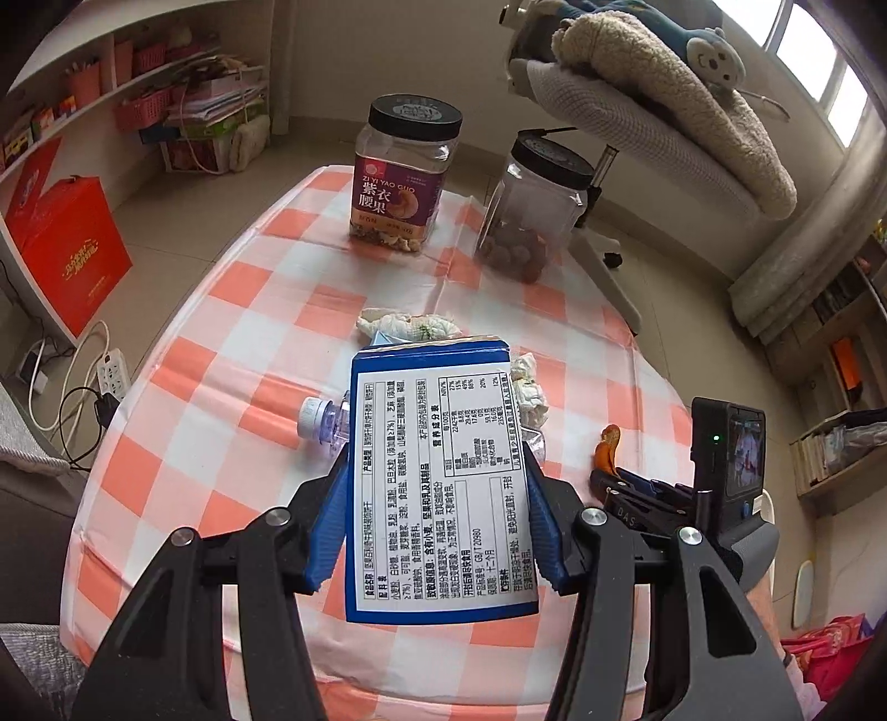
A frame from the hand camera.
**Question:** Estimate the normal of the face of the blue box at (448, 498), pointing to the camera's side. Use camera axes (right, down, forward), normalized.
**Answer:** [-0.02, -0.53, -0.85]

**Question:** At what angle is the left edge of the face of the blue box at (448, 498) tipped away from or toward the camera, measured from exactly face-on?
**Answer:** 0 degrees

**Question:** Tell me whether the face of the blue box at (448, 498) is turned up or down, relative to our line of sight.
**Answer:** up

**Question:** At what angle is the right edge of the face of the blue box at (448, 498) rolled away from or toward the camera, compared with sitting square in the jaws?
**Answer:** 3 degrees toward the camera

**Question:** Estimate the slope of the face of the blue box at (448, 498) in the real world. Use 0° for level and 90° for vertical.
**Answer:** 14 degrees

